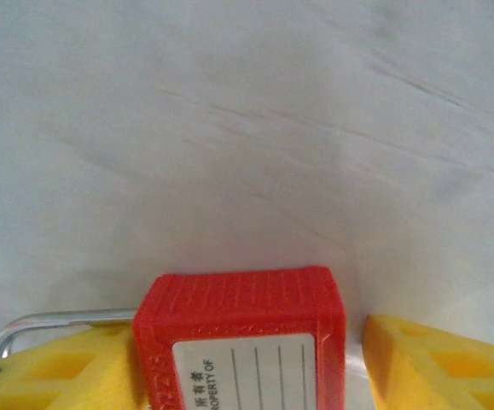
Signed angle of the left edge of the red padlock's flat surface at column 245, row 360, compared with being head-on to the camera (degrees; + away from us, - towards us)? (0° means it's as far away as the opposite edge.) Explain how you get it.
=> Normal (right, down, forward): (-0.01, 0.29, -0.96)
Result: 1
